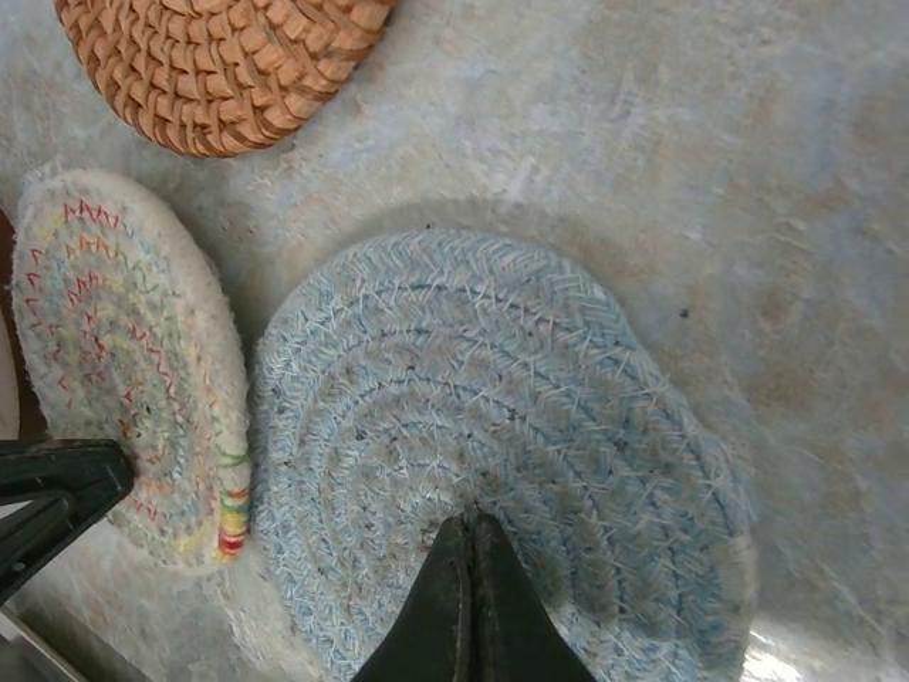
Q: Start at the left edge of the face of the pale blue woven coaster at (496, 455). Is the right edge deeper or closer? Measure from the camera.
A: Closer.
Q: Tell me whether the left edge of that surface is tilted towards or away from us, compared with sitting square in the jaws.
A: Away.
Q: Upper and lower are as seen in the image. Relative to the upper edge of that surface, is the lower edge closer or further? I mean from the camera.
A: Further.
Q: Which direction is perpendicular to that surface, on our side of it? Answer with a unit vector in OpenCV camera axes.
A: [-0.50, 0.18, -0.84]
